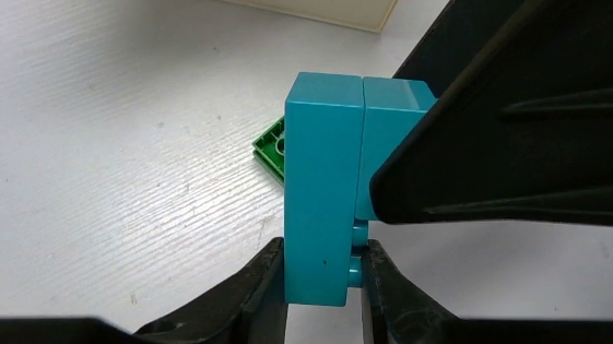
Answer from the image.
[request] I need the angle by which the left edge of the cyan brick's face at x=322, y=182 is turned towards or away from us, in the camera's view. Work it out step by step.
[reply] Normal (right, down, forward): (-0.11, 0.43, -0.89)
Result: 5 degrees away
